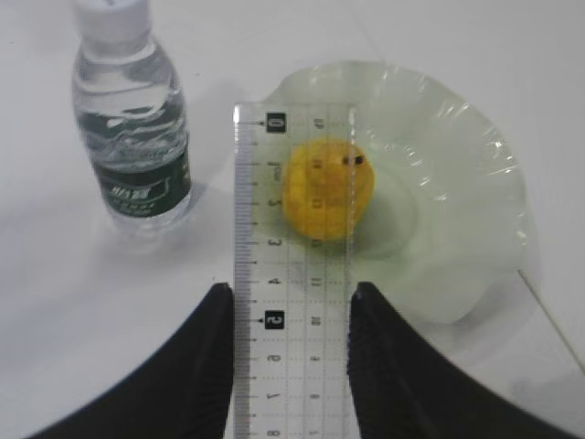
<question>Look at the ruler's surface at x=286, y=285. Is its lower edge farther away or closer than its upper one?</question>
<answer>Farther away.</answer>
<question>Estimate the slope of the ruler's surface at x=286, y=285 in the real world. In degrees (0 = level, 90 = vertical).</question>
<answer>33°.</answer>
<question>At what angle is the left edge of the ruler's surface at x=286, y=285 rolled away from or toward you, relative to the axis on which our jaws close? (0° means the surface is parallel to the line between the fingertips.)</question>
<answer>4° toward me.</answer>
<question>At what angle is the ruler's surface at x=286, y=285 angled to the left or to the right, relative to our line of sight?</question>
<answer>5° to the right.</answer>
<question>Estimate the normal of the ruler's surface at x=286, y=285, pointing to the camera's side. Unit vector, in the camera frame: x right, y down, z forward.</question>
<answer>x=0.09, y=0.07, z=-0.99</answer>
